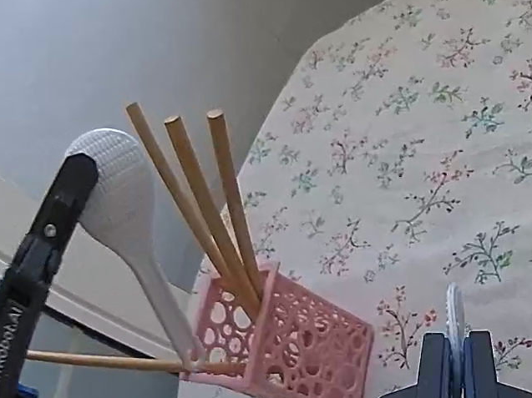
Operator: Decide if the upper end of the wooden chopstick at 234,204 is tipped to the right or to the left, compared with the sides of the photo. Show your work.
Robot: Ends: upper 214,110; lower 260,296
Result: To the left
